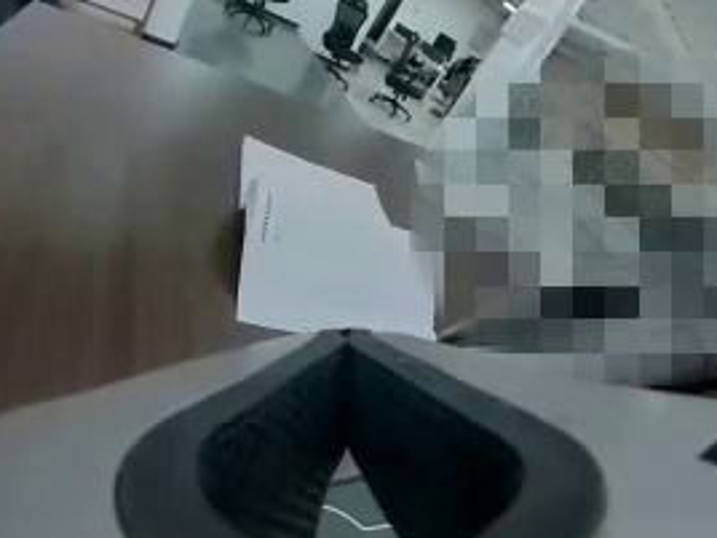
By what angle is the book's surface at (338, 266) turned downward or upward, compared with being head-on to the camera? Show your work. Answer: Normal (right, down, forward): x=0.56, y=-0.26, z=-0.78
Result: 18° up
